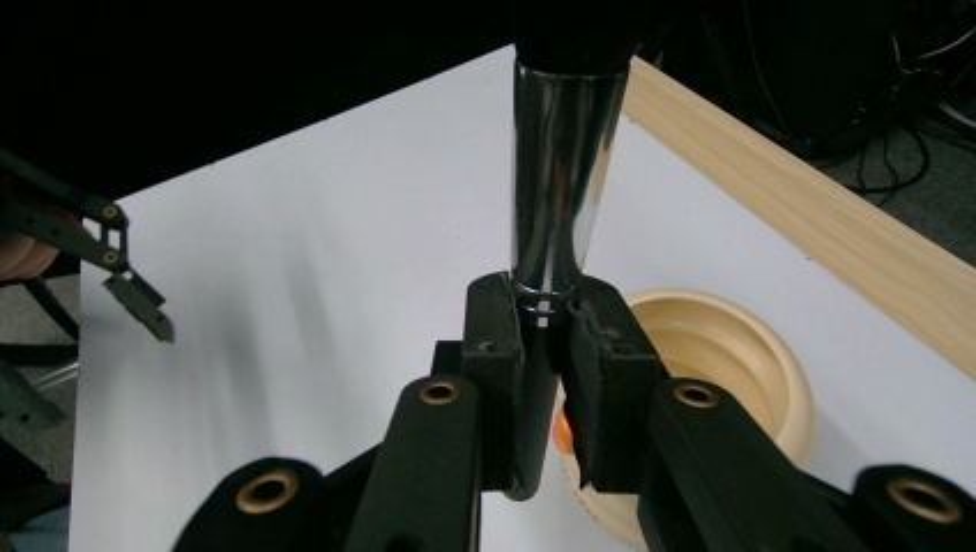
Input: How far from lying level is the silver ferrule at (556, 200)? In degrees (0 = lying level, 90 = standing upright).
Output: 77 degrees
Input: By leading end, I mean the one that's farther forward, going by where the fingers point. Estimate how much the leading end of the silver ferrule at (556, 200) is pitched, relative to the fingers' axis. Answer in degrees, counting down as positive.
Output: 65
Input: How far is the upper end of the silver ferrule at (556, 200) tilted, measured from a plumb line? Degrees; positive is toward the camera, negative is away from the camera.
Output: -10
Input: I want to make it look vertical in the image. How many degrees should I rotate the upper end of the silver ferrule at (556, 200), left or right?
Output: turn it left by 7 degrees
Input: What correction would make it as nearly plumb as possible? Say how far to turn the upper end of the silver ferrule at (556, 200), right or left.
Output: turn it left by 9 degrees
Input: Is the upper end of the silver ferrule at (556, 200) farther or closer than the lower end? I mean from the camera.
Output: closer
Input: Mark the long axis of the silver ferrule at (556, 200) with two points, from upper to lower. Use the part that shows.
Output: (574, 65) and (540, 325)
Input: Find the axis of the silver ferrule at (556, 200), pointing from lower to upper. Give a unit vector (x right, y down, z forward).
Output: [0.01, -0.73, -0.68]
